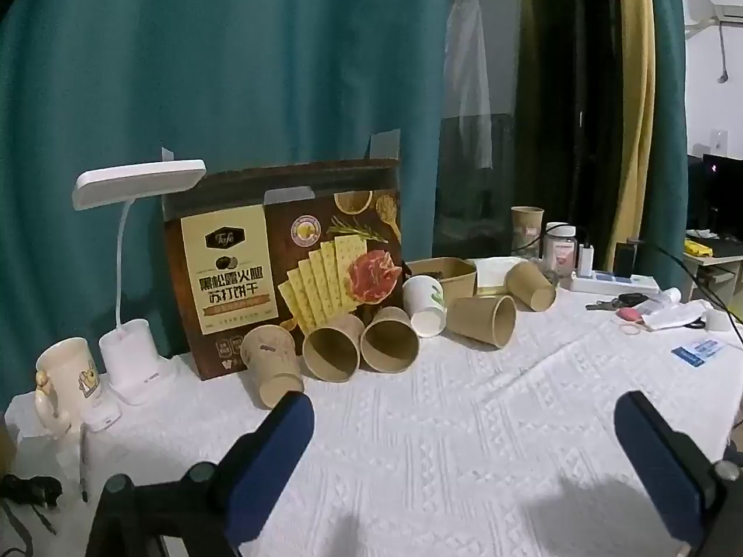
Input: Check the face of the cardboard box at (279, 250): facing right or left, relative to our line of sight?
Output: right
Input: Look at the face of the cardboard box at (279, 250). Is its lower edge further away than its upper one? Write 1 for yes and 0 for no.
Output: 1
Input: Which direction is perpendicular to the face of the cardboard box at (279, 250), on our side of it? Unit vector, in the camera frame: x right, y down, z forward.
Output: x=0.42, y=0.25, z=-0.87
